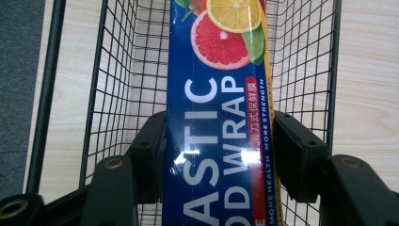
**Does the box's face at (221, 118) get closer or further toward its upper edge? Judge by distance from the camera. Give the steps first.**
Normal (right, down, forward): [0.05, -0.23, -0.97]
Result: further

